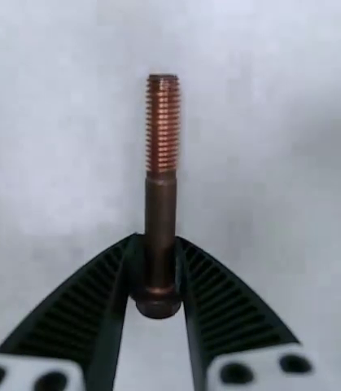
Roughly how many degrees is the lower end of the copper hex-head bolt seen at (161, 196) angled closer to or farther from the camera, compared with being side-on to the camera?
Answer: 17 deg farther from the camera
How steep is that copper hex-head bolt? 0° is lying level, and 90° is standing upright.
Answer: 11 deg
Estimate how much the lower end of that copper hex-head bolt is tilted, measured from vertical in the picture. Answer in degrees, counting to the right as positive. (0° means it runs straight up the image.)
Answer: -2
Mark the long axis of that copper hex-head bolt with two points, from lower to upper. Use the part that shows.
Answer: (158, 318) and (164, 74)
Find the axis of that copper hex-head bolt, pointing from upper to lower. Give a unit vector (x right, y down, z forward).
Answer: x=-0.03, y=0.96, z=0.27
